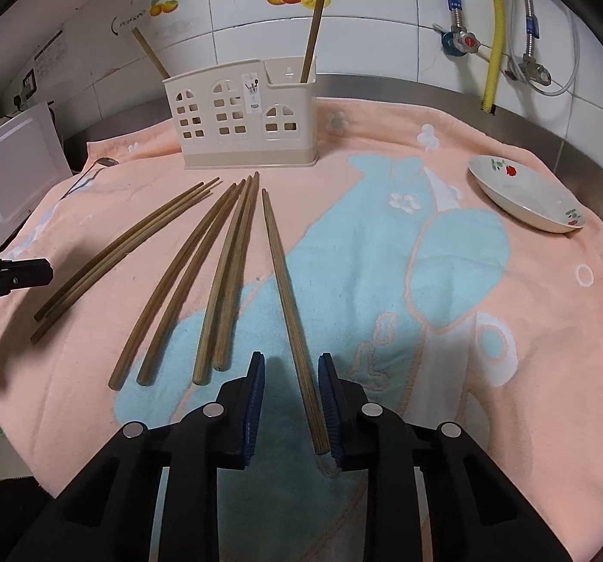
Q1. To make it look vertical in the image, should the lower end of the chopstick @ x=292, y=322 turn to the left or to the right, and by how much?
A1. turn it 12 degrees to the left

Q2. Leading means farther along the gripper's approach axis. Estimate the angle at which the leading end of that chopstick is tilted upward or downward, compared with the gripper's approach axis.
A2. 34 degrees upward

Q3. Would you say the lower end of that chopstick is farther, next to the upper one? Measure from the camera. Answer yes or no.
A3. no

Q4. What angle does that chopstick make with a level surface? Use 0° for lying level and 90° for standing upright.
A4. 0 degrees

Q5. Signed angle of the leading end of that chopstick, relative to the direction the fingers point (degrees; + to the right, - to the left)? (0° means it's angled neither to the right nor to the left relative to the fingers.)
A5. -12

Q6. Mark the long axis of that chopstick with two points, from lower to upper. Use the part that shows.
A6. x=322, y=454 and x=263, y=189

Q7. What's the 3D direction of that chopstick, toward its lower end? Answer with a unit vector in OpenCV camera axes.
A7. x=0.20, y=0.71, z=-0.68

